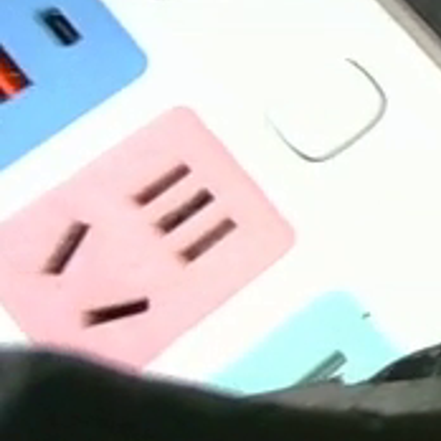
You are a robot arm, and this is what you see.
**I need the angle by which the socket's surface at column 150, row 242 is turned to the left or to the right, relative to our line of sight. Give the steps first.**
Normal (right, down, forward): (-0.51, -0.28, -0.81)
Result: 34 degrees left.

